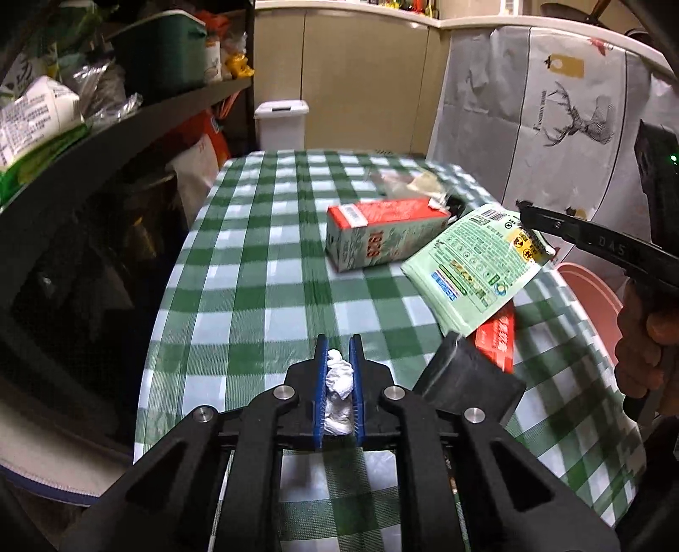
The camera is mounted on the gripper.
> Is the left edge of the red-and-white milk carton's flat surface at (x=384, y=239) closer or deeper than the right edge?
closer
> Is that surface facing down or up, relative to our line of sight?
down
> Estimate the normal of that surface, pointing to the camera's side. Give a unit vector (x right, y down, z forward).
(0.35, 0.64, -0.68)
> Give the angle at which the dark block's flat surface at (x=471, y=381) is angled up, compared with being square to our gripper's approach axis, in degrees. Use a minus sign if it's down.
42
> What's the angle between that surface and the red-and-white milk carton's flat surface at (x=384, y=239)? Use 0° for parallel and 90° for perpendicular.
74 degrees
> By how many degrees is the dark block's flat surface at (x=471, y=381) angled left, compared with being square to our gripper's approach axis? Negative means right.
8
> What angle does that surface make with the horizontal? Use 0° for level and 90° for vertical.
20 degrees
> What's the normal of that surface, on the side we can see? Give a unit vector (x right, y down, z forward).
(-0.09, -0.46, -0.89)
